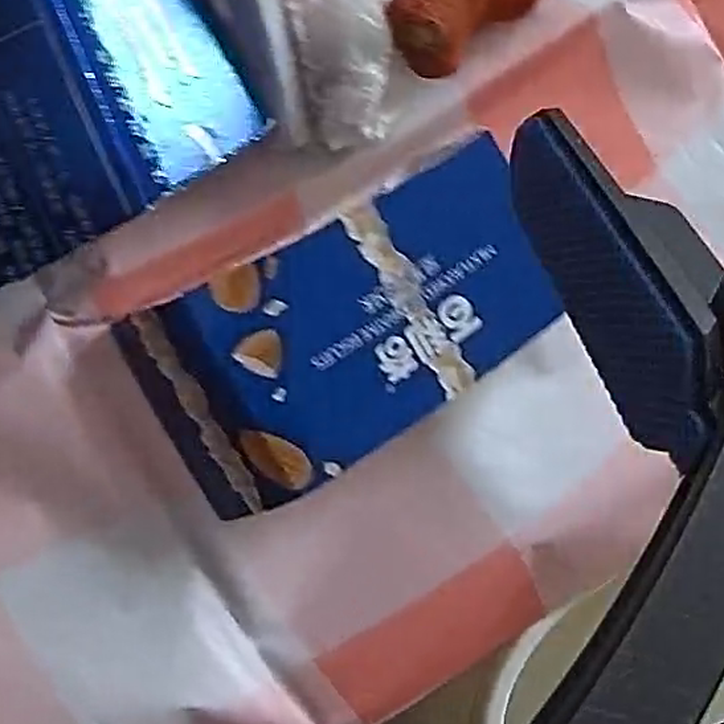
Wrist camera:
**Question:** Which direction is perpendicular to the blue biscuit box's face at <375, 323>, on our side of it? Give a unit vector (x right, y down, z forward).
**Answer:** x=0.37, y=-0.02, z=-0.93

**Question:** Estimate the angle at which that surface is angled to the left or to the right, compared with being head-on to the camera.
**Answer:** 23 degrees to the right

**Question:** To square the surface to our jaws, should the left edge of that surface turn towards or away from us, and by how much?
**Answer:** turn it 11 degrees away from us

